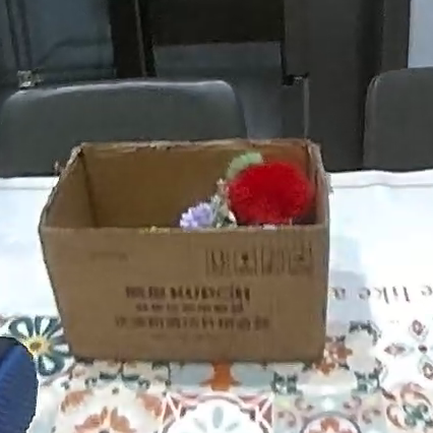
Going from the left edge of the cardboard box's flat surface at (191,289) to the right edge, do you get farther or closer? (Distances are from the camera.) Closer
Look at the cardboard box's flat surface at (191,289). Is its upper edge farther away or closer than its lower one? Closer
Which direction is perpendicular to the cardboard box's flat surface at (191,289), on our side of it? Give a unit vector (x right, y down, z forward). [-0.08, 0.57, -0.82]
